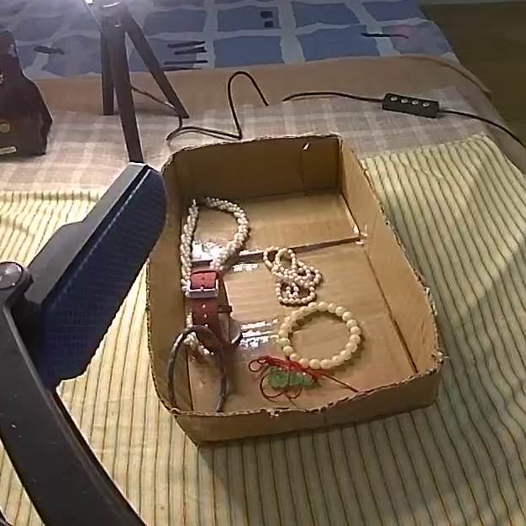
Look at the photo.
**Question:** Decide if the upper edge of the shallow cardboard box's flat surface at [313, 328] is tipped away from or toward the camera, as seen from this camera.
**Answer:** Away

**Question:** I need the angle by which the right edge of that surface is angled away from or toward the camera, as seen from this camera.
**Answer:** Toward by 4 degrees

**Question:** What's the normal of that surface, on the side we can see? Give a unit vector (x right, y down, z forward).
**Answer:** x=-0.10, y=-0.66, z=-0.75

